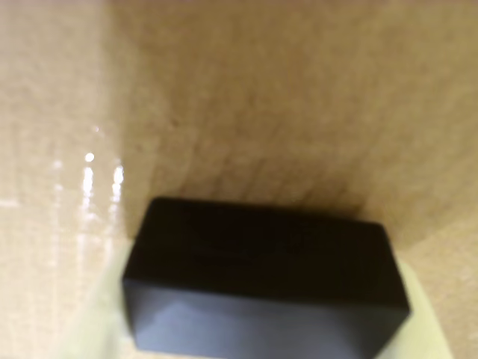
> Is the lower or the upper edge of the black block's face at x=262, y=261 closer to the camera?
lower
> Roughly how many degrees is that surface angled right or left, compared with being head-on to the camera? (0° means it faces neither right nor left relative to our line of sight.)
right by 10°
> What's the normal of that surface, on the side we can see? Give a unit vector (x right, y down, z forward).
x=0.11, y=-0.74, z=-0.67
